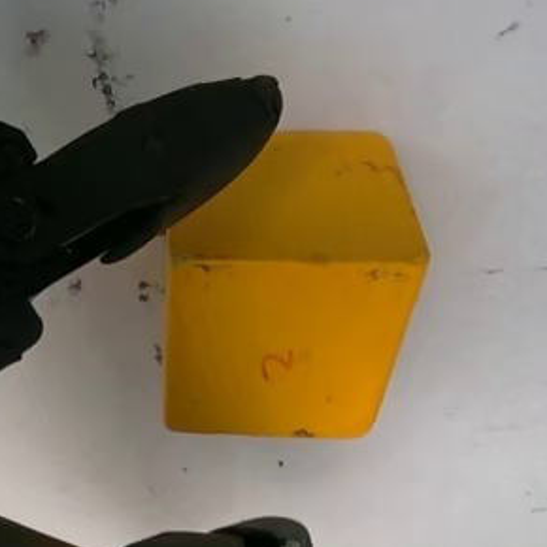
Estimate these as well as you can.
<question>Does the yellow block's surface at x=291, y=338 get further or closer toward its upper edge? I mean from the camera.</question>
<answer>Closer.</answer>
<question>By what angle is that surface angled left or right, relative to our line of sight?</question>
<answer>9° right.</answer>
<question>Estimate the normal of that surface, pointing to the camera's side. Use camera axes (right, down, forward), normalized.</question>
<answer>(0.10, 0.57, -0.81)</answer>
